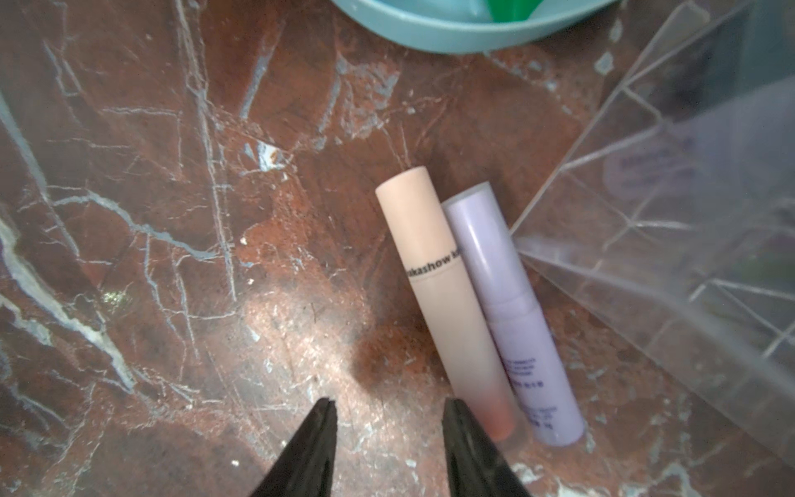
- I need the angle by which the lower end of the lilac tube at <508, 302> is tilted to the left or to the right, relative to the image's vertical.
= Right by 22 degrees
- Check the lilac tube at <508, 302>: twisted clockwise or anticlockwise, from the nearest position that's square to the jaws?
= Anticlockwise
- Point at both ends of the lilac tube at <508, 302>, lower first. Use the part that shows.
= <567, 444> and <463, 191>
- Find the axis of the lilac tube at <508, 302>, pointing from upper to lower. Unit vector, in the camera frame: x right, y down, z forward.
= x=0.41, y=0.91, z=0.03
